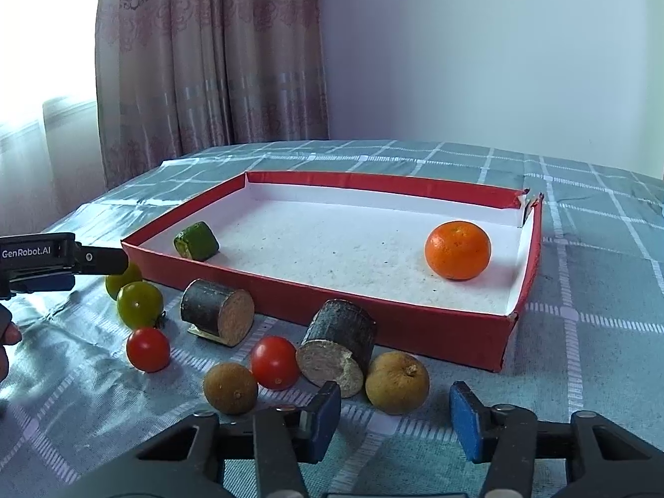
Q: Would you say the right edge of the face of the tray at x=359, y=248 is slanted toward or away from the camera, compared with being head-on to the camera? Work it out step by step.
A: Normal (right, down, forward): (-0.11, -0.87, -0.47)
Result: toward
